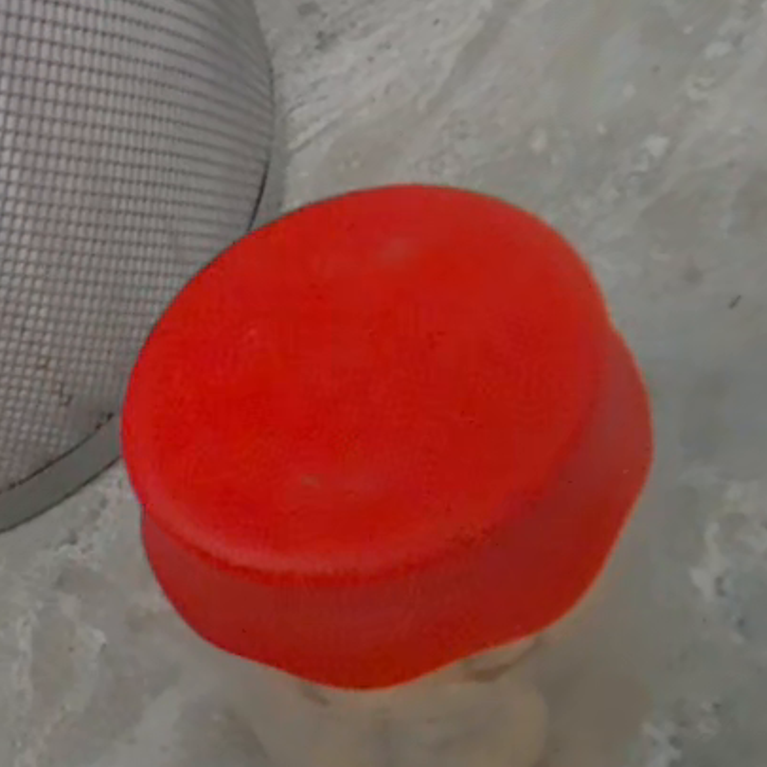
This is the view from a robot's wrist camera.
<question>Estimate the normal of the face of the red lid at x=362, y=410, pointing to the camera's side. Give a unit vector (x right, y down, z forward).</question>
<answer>x=-0.11, y=-0.46, z=-0.88</answer>
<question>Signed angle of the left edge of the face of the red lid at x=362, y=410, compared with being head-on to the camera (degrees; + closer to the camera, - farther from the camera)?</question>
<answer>-7</answer>
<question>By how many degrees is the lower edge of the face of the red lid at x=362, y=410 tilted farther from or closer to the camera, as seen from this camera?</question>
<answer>27 degrees closer to the camera.</answer>
